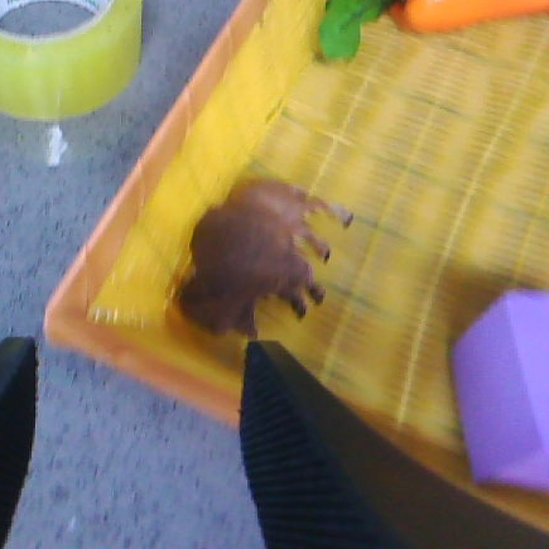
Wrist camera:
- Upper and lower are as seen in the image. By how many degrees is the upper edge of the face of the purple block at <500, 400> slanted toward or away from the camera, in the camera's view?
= 2 degrees away
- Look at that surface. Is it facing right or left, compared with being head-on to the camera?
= Left
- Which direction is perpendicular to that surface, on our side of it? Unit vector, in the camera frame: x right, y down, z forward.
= (-0.99, -0.06, -0.16)
